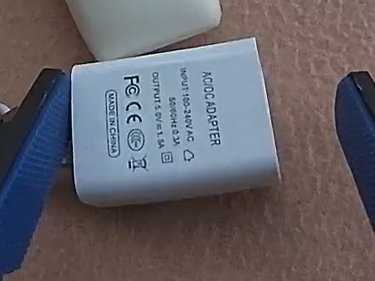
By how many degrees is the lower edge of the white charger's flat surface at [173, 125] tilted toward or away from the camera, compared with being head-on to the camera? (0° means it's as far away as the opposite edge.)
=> toward the camera by 12 degrees
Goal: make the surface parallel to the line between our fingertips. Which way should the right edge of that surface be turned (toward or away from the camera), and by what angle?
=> turn it away from the camera by 3 degrees
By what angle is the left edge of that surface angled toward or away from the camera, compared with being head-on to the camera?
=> away from the camera by 6 degrees
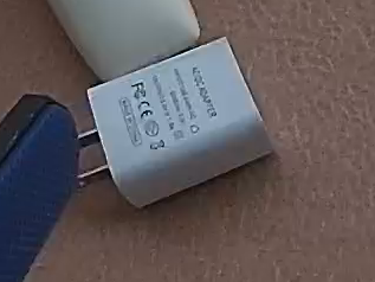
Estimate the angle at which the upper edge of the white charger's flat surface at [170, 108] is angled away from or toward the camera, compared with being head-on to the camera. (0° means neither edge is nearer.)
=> away from the camera by 25 degrees
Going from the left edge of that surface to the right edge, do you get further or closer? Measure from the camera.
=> closer
